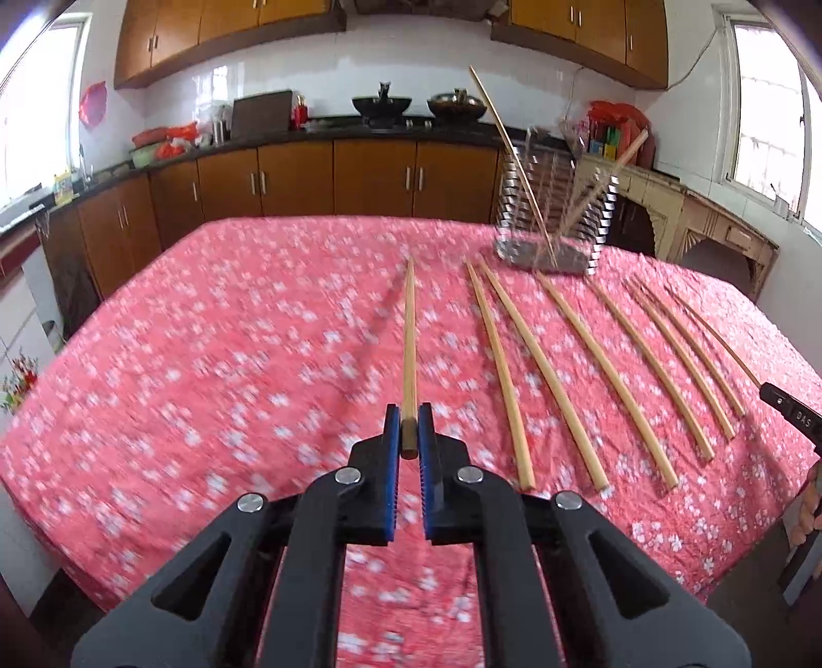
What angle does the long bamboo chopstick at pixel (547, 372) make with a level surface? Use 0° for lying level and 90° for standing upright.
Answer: 0 deg
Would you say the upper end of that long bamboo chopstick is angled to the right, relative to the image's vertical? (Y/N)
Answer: N
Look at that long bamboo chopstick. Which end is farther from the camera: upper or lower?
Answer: upper
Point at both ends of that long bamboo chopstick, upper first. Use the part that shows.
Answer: (479, 260) and (604, 488)
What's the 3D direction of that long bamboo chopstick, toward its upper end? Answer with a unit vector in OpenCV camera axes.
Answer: [-0.08, -0.60, 0.80]
